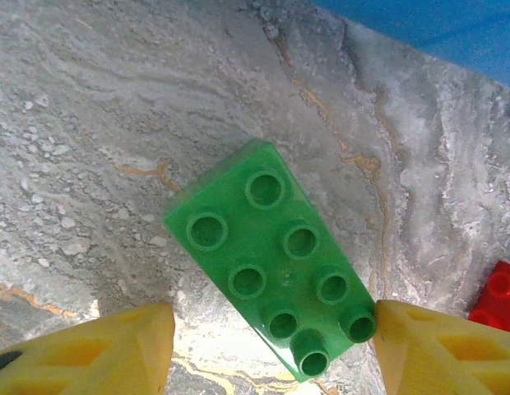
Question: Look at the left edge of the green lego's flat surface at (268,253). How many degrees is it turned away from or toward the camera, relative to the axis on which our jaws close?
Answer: toward by 12°

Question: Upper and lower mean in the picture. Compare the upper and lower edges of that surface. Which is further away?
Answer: lower

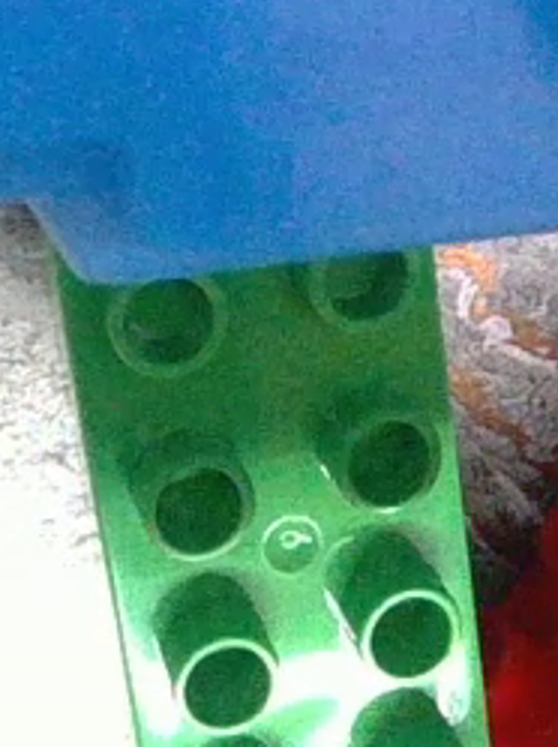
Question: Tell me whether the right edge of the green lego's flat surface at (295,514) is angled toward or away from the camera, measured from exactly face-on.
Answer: away

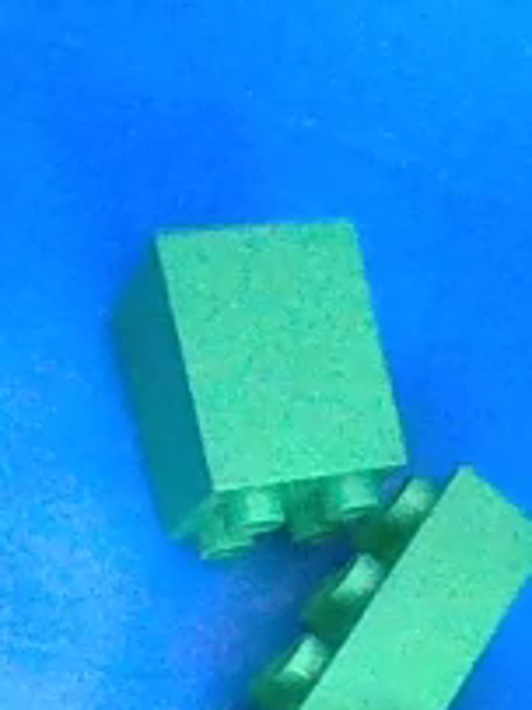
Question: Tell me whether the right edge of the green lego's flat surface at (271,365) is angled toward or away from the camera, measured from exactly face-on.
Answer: away

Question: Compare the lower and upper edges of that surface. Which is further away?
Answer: upper

